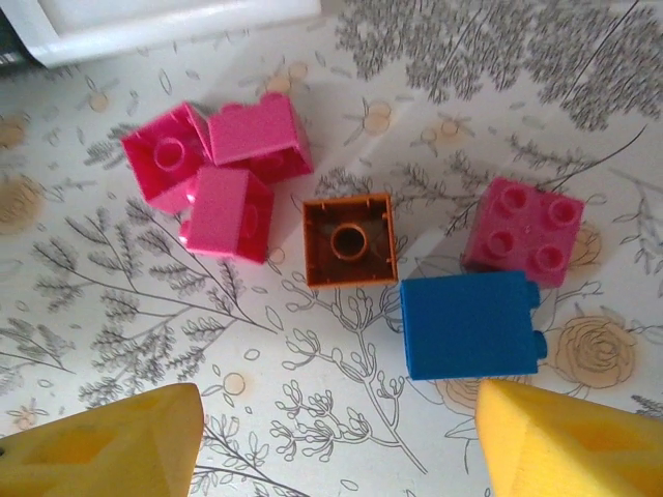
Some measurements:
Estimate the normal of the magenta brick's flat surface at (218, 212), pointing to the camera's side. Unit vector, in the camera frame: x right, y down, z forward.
x=-0.12, y=-0.16, z=-0.98

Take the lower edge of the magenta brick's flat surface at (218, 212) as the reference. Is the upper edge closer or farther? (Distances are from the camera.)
farther

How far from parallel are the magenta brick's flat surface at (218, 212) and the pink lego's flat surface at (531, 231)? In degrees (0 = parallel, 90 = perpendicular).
2 degrees

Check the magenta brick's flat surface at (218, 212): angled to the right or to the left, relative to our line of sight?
to the left

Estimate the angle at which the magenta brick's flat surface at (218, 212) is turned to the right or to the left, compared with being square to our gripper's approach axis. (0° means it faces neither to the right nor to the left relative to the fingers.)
8 degrees to the left

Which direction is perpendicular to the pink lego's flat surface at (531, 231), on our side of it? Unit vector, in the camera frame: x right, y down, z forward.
x=-0.15, y=-0.18, z=-0.97

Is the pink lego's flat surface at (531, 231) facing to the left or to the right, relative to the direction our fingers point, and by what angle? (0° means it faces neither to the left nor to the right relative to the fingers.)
10 degrees to the left

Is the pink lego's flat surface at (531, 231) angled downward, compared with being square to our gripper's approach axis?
no

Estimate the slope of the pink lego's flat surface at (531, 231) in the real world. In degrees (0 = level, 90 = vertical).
2 degrees

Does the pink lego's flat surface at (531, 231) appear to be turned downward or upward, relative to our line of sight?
upward

